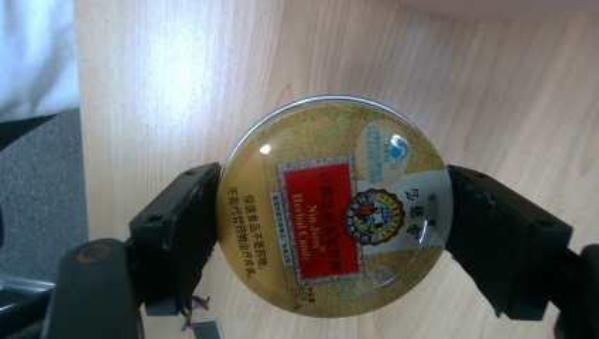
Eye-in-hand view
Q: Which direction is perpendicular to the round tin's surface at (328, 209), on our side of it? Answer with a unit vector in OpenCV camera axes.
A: (0.00, 0.25, -0.97)
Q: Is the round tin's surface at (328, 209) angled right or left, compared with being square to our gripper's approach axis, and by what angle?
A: 0 degrees.
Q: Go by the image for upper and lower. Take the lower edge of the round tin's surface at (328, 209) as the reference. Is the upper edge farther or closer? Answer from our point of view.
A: Closer.
